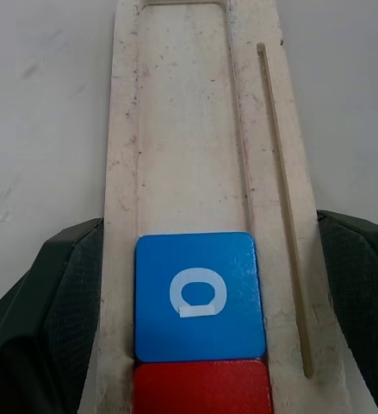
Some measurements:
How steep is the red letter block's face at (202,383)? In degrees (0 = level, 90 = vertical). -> 4°
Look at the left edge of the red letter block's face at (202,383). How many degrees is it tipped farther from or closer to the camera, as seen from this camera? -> closer to the camera by 3°
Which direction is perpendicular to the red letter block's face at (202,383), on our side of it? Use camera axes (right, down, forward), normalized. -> [0.01, -0.41, -0.91]
